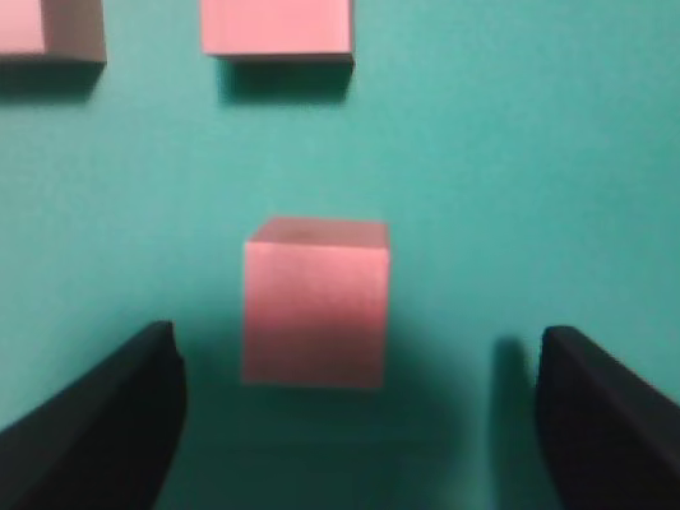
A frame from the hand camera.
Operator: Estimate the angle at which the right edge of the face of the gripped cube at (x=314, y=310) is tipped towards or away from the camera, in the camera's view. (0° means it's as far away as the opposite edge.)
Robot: 8 degrees towards.
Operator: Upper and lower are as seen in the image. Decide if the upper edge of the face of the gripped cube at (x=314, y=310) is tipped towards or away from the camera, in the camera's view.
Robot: Towards.
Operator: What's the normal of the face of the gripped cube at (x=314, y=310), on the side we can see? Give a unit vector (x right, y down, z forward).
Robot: x=-0.09, y=0.24, z=-0.97
